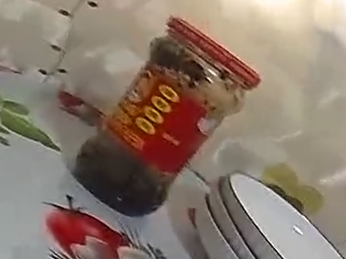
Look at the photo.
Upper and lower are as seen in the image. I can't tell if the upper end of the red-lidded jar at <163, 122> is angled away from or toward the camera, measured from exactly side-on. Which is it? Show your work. Ends: upper <218, 42>; lower <106, 203>
Axis, lower to upper (right, down, forward): x=0.57, y=-0.80, z=-0.20
Result: Toward the camera
